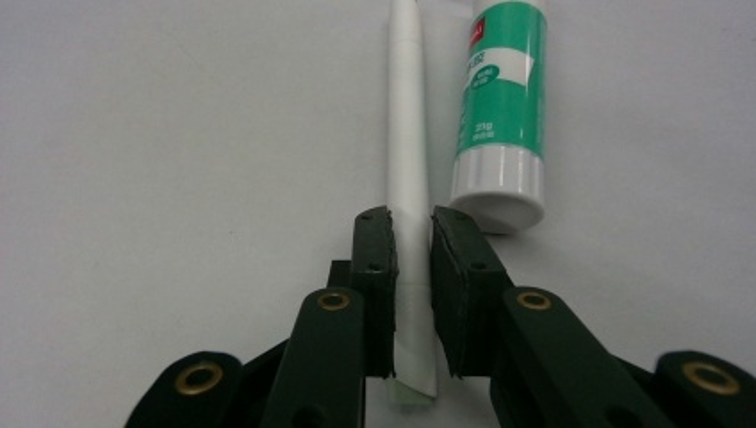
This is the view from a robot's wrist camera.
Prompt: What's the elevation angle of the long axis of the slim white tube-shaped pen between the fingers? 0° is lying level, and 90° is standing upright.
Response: 2°.

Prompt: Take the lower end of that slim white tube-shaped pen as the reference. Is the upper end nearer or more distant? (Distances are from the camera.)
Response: More distant.

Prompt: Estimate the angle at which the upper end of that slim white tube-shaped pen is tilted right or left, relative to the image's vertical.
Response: 2° left.

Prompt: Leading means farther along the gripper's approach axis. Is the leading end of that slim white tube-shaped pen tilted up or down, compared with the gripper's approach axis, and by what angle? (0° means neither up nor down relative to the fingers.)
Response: 44° up.

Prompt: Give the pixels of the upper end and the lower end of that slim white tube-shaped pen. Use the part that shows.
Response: 402,0 and 417,402

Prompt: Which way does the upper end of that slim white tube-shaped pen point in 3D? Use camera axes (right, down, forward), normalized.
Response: (0.01, -0.88, 0.47)

